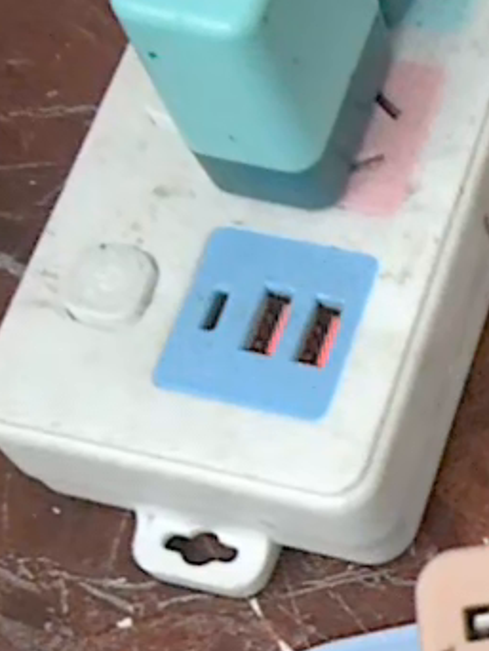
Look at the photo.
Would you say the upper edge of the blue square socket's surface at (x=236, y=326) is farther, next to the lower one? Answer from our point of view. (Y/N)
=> Y
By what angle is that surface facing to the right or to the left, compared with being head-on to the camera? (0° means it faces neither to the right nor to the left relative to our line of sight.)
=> Left by 23 degrees
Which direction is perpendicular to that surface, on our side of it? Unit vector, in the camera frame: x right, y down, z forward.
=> [-0.34, -0.51, -0.79]
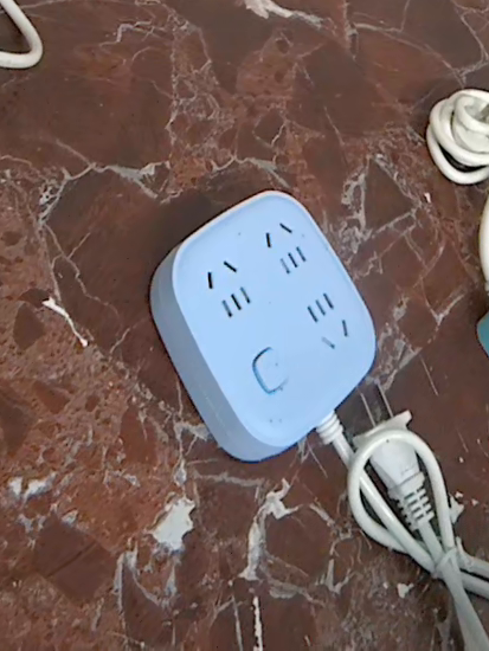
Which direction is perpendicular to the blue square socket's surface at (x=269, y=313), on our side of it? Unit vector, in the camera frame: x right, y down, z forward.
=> [0.48, -0.29, -0.83]
